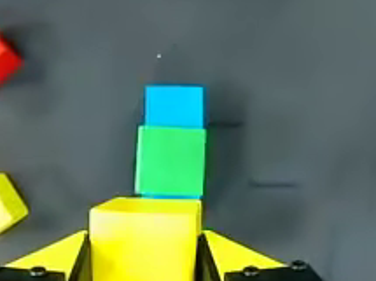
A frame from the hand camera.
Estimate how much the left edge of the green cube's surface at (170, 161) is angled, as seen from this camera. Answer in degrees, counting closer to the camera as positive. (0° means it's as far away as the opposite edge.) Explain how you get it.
Normal (right, down, forward): [0.08, -0.03, -1.00]
Result: 2
